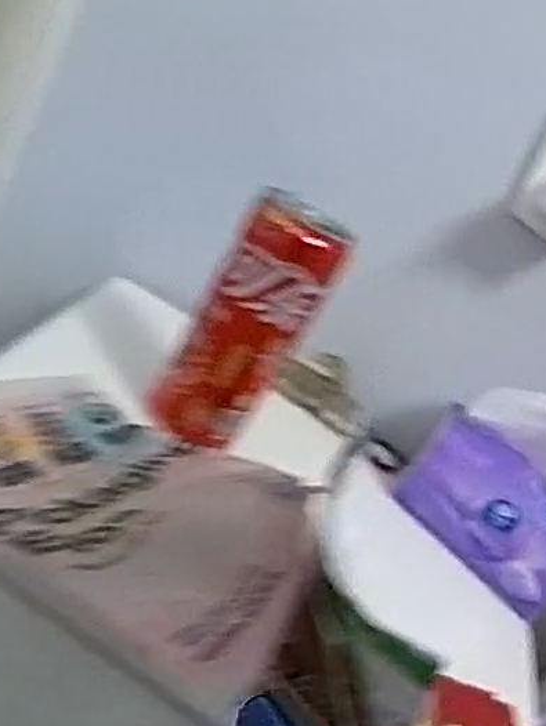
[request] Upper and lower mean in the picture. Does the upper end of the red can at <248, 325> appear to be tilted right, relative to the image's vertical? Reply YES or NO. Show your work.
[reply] Ends: upper <316, 211>; lower <177, 437>
Result: YES
